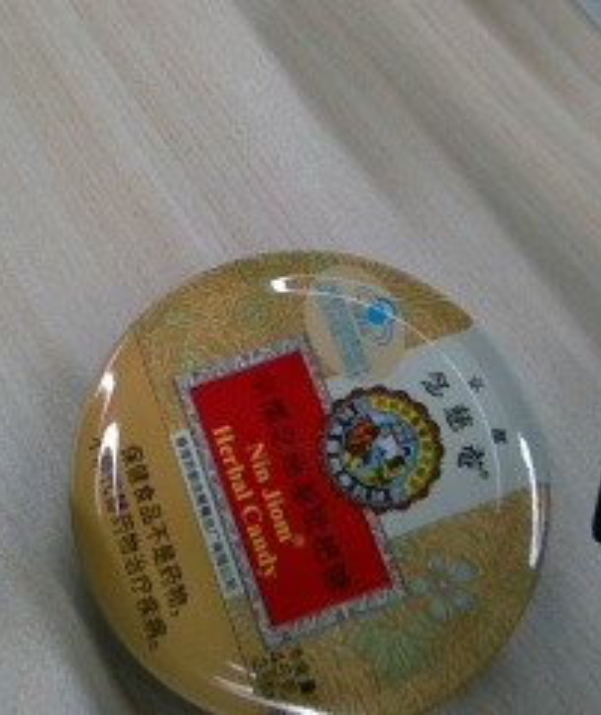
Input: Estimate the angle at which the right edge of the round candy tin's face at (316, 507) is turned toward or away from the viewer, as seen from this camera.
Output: away by 7°
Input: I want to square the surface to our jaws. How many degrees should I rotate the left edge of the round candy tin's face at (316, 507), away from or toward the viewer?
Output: turn it toward the viewer by 2°
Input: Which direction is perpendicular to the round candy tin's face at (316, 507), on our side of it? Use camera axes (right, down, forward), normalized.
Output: x=0.10, y=-0.23, z=-0.97
